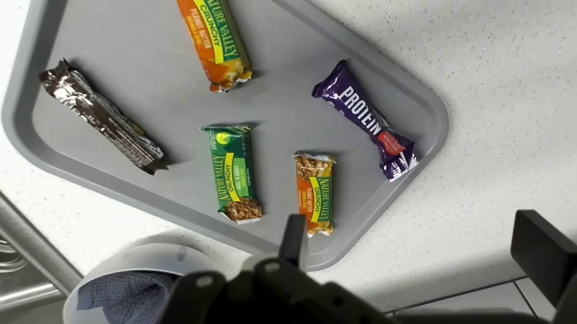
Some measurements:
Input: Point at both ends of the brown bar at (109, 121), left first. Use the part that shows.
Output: (47, 68) and (161, 166)
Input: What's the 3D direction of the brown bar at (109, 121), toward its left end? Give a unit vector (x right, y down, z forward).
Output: [-0.61, -0.68, -0.40]
